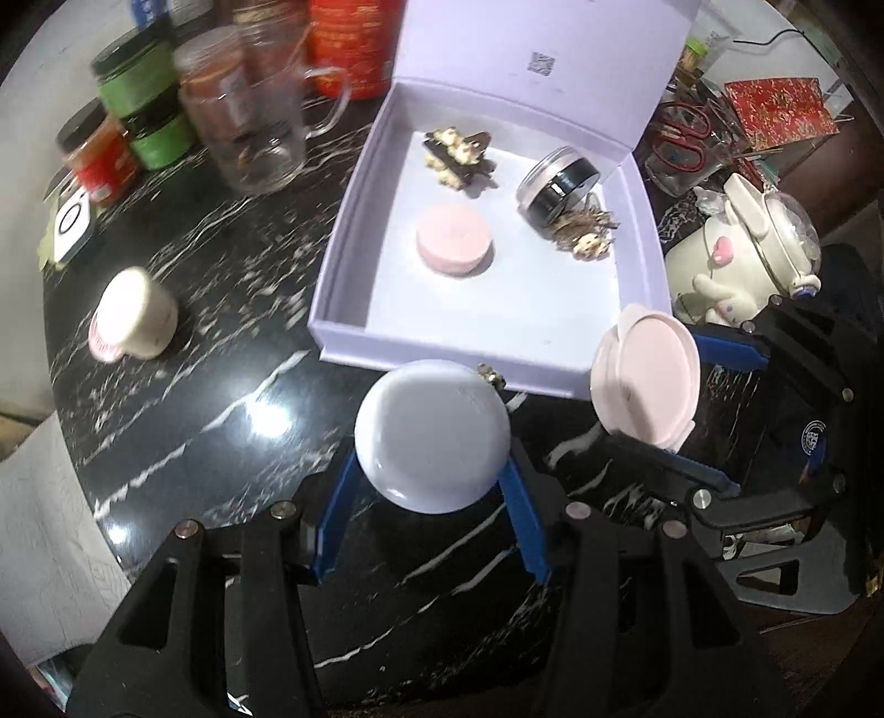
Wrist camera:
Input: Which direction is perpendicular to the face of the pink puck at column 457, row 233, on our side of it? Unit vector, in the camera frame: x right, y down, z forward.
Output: [0.22, -0.24, -0.95]
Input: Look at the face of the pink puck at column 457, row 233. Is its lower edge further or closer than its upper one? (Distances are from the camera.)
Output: Closer
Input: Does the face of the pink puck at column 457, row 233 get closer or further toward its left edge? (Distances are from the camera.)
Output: Closer
